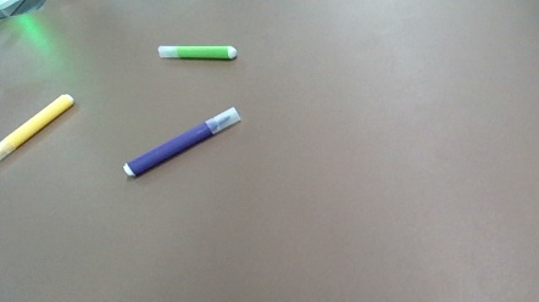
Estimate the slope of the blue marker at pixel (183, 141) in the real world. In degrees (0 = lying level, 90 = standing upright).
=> 1 deg.
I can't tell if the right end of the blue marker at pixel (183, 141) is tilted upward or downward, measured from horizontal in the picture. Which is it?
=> Up.
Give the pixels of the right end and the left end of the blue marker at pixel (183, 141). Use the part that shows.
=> (237, 113) and (125, 172)
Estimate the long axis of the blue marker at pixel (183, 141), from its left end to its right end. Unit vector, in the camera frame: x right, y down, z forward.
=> x=0.86, y=-0.50, z=0.10
